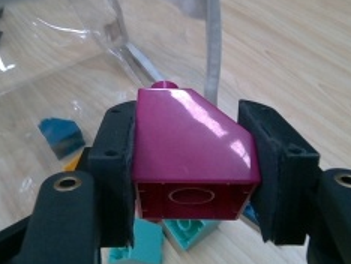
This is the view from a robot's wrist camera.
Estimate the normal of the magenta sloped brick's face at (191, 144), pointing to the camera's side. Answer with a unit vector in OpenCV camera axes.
(-0.01, -0.62, -0.79)
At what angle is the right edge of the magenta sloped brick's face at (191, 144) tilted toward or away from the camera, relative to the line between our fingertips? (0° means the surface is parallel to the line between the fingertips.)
3° toward the camera
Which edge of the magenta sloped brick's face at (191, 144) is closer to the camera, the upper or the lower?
The lower edge
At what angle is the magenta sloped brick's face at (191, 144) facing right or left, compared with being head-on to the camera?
2° right
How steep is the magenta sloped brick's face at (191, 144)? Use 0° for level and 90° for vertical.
5°
